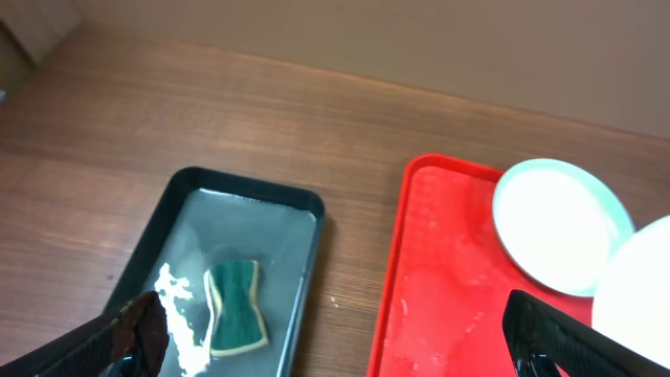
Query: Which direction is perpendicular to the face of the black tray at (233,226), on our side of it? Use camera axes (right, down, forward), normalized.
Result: (0.09, -0.50, -0.86)
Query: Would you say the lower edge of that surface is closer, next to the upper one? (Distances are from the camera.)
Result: Yes.
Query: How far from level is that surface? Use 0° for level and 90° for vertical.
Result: 1°.
